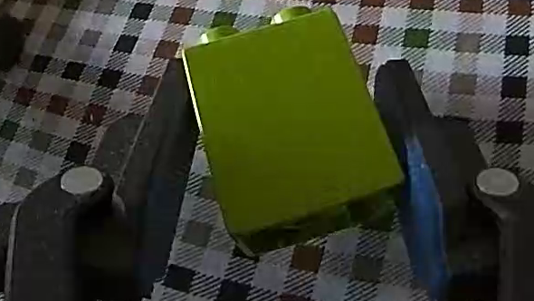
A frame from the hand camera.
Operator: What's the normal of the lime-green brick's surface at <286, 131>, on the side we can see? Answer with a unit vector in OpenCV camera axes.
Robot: x=-0.07, y=-0.28, z=-0.96
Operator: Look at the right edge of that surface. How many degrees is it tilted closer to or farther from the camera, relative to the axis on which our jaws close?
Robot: 3° closer
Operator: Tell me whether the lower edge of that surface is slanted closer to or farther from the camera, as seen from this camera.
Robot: closer
